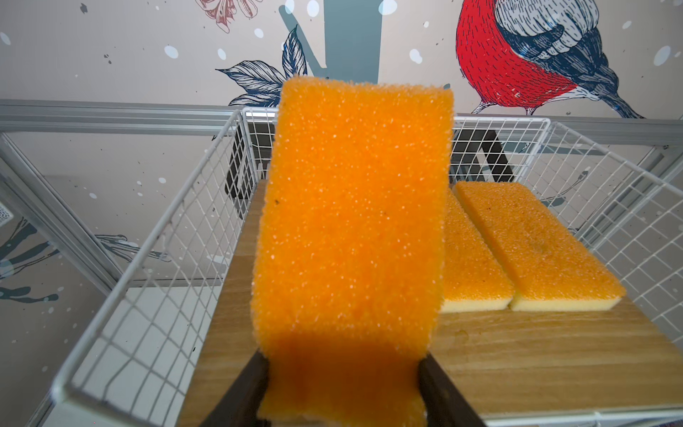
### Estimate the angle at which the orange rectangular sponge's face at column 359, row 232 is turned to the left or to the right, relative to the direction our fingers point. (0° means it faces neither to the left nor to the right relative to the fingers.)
0°.

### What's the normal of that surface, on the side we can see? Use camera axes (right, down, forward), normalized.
(0.02, -0.12, -0.99)

